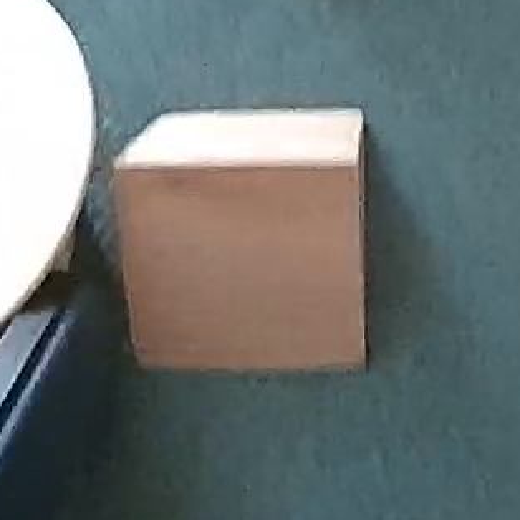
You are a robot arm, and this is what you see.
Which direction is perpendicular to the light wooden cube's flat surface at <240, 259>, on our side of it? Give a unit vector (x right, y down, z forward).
[-0.12, 0.36, -0.92]

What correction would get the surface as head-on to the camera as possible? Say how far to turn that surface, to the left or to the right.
Turn it to the right by 9°.

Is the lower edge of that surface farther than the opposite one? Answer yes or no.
Yes.

